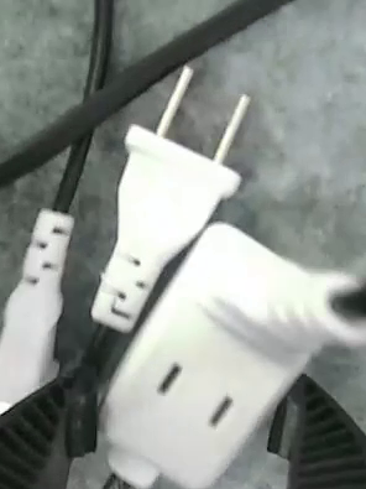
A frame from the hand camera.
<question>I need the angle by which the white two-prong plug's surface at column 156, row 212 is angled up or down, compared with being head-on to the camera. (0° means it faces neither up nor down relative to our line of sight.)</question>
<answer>0°.</answer>
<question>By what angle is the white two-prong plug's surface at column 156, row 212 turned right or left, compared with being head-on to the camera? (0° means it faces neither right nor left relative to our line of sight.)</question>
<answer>Left by 3°.</answer>
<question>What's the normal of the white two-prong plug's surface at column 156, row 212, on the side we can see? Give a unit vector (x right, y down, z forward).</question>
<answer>x=0.00, y=0.06, z=-1.00</answer>
